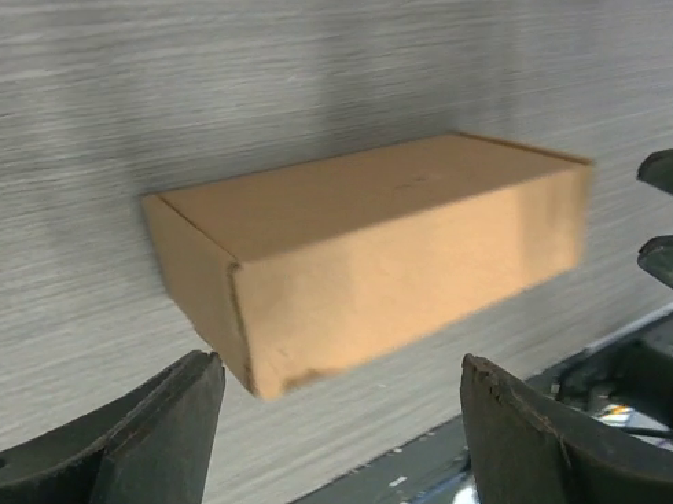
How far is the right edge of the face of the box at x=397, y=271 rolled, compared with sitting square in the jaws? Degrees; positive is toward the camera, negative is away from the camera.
-32
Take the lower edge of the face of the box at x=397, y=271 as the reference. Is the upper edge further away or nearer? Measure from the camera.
Nearer
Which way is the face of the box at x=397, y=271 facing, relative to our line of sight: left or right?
Right
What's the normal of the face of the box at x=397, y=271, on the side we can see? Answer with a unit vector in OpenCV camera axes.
[0.52, 0.23, -0.82]
